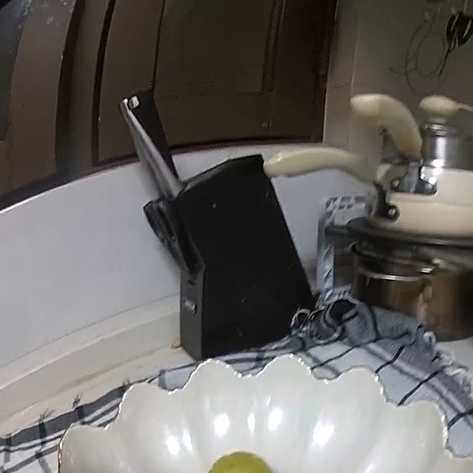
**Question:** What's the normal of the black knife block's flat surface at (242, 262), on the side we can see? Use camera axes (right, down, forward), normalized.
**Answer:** (0.38, 0.11, -0.92)

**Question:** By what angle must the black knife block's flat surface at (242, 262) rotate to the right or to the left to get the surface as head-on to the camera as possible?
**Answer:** turn it left by 24°

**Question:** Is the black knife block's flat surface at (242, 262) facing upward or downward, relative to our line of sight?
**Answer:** down

